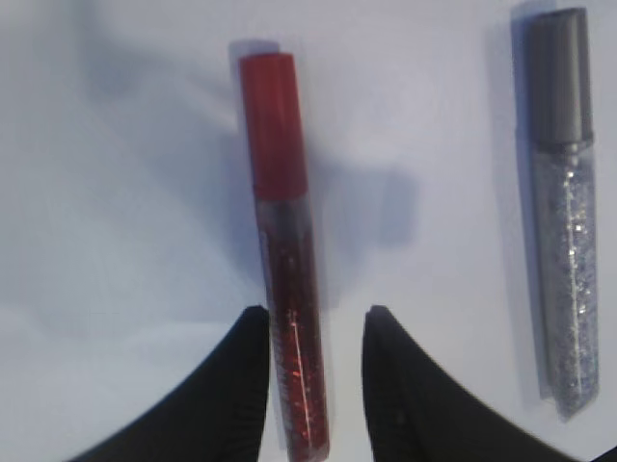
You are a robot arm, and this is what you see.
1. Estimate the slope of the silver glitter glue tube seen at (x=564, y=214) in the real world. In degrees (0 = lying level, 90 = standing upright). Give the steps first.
Ends: upper (x=553, y=12); lower (x=575, y=419)
Axis, lower to upper (right, down, forward): (-0.26, -0.87, -0.43)
Up: (0.13, 0.42, -0.90)
Result: 1°
